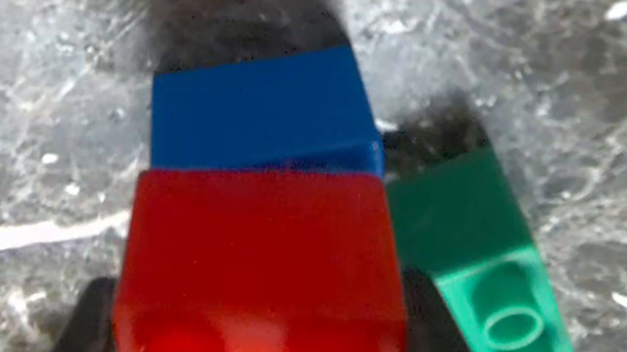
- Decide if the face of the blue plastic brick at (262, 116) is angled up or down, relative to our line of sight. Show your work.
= Normal (right, down, forward): (-0.05, -0.59, -0.81)
Result: Up.
